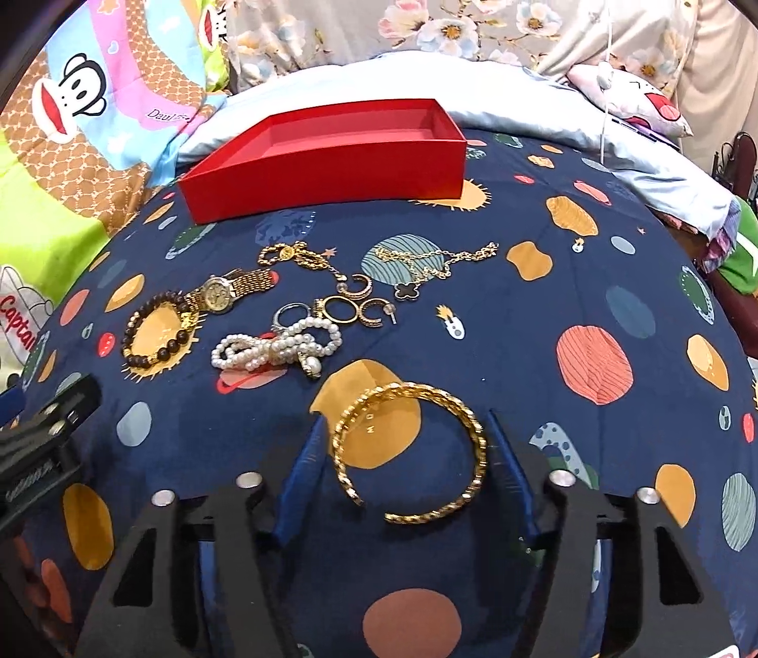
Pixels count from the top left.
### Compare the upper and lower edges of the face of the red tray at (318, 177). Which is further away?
the lower edge

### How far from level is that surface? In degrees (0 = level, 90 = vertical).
88 deg

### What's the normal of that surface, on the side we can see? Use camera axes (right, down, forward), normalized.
x=-0.04, y=0.79, z=-0.61

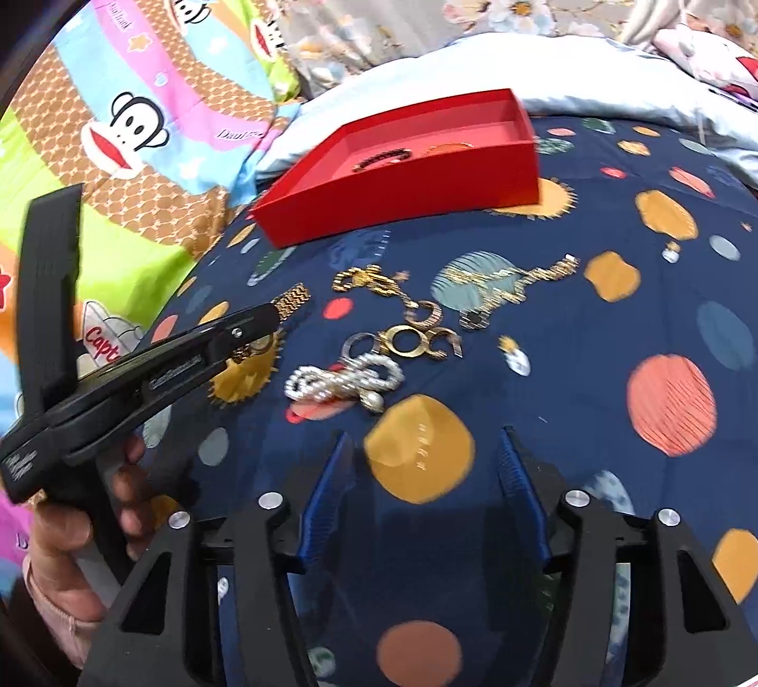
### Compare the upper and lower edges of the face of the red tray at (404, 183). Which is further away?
the lower edge

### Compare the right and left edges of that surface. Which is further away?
the left edge

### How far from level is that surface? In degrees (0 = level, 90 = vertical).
88 deg

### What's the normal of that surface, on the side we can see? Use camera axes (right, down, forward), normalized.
x=-0.22, y=0.83, z=-0.51

